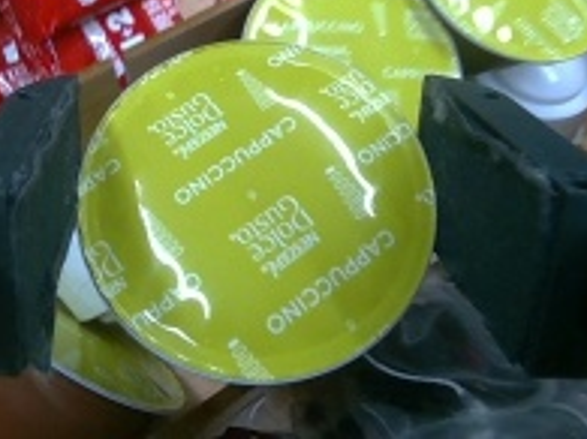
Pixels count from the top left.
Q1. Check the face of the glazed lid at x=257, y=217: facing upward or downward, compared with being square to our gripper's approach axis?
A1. Up

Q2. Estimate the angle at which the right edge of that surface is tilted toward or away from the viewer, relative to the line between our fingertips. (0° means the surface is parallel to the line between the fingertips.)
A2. 3 degrees toward

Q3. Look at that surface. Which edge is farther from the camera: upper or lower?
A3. Upper

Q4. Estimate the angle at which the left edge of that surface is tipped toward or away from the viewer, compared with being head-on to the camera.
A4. 3 degrees toward

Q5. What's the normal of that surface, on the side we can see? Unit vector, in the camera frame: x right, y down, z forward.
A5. x=0.11, y=-0.16, z=-0.98

